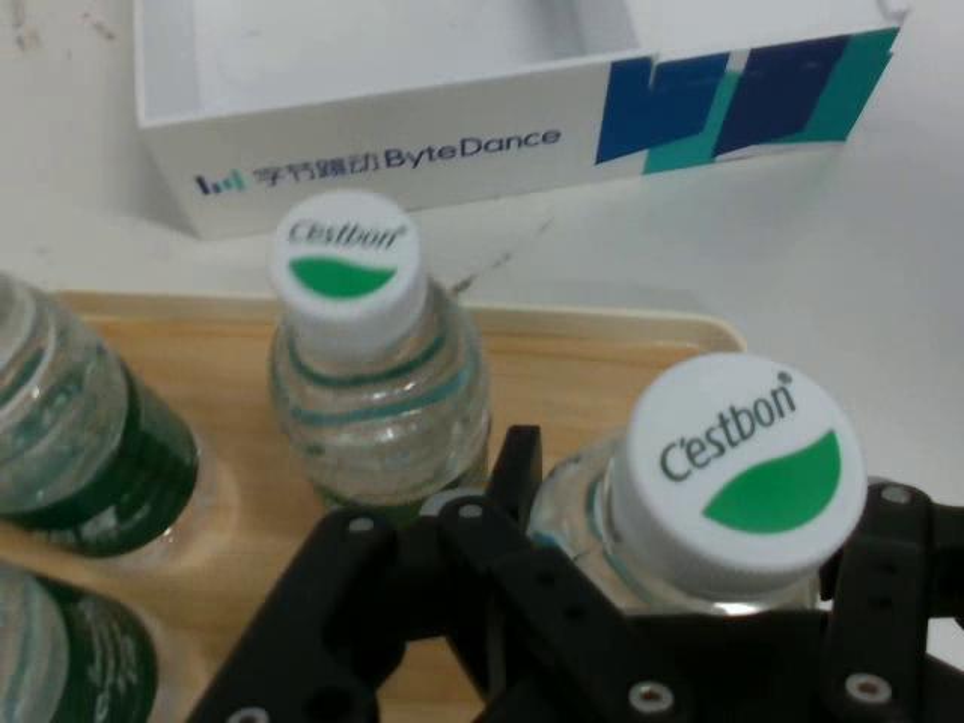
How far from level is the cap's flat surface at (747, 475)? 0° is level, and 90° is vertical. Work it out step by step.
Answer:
Normal (right, down, forward): (-0.04, -0.55, -0.83)
Up: (0.00, -0.42, -0.91)
Result: 9°
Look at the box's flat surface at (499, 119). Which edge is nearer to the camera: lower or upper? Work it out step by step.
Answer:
Normal (right, down, forward): (0.18, 0.90, -0.40)
Result: Upper
